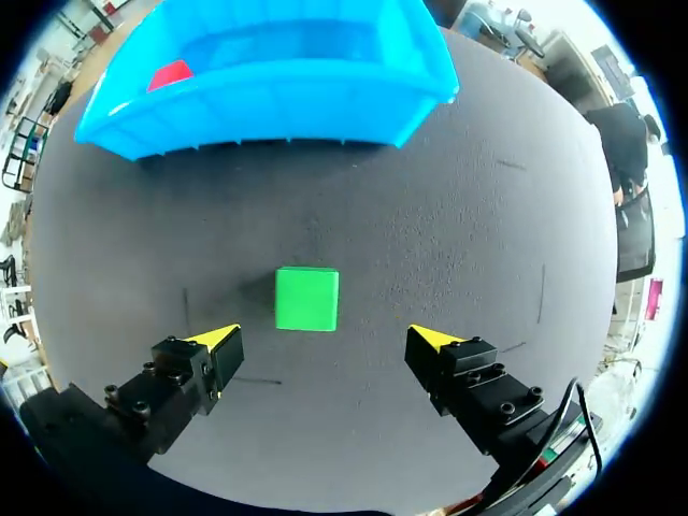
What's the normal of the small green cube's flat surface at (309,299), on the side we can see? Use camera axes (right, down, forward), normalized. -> (0.13, 0.01, -0.99)
